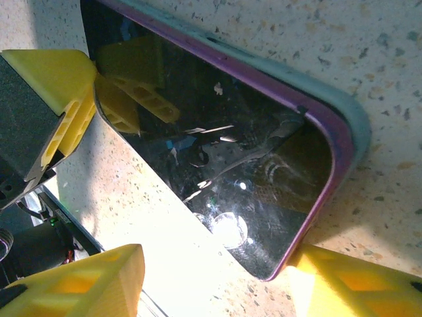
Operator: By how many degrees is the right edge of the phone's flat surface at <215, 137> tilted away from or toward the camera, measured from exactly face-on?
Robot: Toward by 44°
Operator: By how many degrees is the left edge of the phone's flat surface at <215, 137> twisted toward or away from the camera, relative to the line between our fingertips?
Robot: Away by 43°
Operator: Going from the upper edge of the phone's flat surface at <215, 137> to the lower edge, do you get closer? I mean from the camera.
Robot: Nope
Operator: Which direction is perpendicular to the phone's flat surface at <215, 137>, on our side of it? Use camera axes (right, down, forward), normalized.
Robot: x=-0.69, y=0.27, z=-0.67
